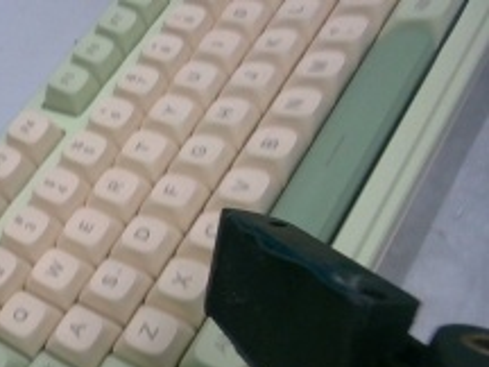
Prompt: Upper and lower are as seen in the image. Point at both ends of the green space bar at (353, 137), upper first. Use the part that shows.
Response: (420, 25) and (298, 230)

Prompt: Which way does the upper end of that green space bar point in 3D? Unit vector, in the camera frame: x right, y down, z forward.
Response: [0.40, -0.70, 0.60]

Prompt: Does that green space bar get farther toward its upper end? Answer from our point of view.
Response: Yes.

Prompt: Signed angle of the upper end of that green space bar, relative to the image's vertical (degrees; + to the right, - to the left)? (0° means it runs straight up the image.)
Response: 31

